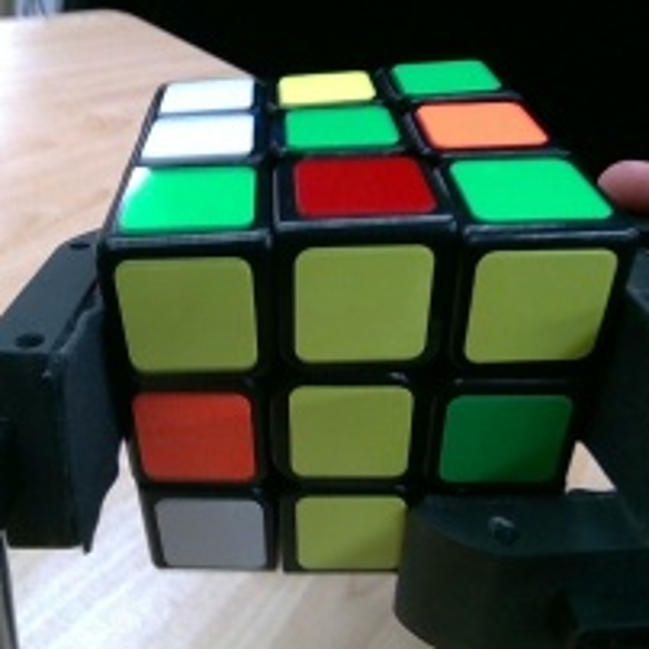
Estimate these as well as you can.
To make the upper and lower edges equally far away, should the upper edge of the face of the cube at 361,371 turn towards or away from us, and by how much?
turn it 35 degrees away from us
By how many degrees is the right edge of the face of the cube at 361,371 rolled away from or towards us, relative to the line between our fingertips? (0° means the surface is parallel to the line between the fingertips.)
2 degrees towards
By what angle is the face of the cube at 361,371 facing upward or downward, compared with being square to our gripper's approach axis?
9 degrees down
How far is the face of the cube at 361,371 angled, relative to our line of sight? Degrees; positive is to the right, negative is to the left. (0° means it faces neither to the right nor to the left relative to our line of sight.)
5
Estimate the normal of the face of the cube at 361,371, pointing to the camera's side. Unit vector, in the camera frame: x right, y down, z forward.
[0.03, 0.52, -0.86]
